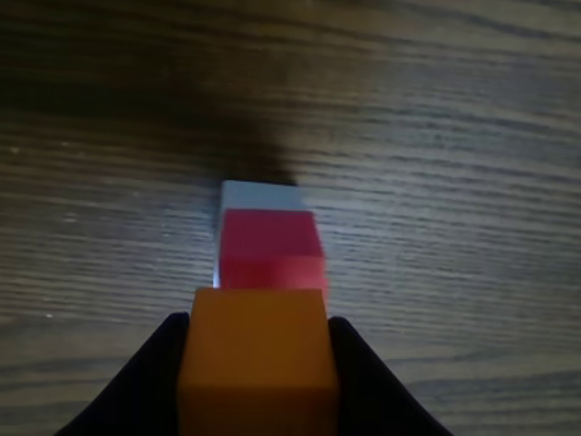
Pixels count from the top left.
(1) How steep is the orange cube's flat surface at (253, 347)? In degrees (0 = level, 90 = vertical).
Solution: 80°
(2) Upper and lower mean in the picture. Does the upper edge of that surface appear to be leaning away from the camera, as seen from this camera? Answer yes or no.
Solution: Yes
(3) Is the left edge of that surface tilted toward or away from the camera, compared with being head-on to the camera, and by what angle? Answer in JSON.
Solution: {"direction": "toward", "degrees": 1}
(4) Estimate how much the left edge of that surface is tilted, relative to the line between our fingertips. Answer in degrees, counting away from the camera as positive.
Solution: -2
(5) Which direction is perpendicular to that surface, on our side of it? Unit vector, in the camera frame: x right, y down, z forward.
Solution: [0.05, -0.82, -0.56]
